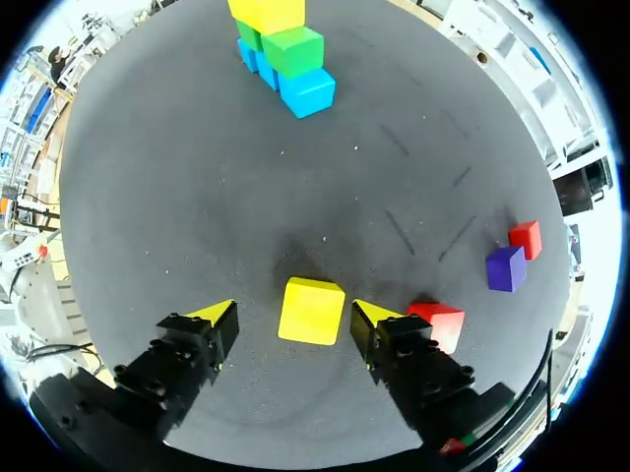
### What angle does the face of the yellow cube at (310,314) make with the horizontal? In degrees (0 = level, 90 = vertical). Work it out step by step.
Normal (right, down, forward): (0.05, -0.08, -1.00)
Up: (0.04, -0.08, -1.00)
Result: 1°

